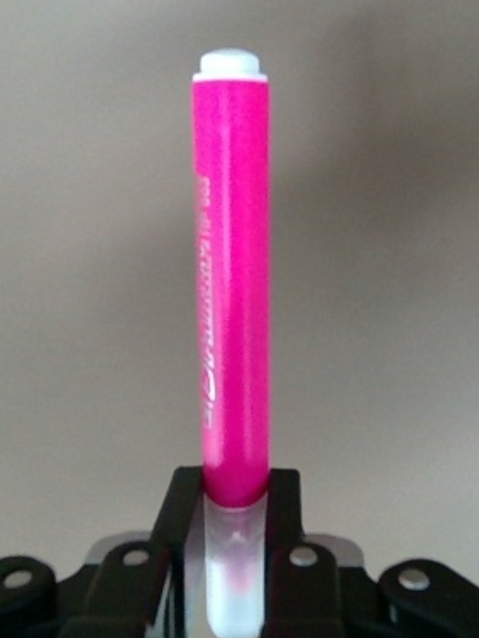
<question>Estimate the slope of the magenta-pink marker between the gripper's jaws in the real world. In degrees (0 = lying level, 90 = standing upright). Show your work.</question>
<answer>Ends: upper (x=229, y=49); lower (x=235, y=507)
Axis, lower to upper (right, down, forward): (-0.01, -0.96, -0.27)
Up: (-0.07, 0.57, -0.82)
Result: 19 degrees.</answer>
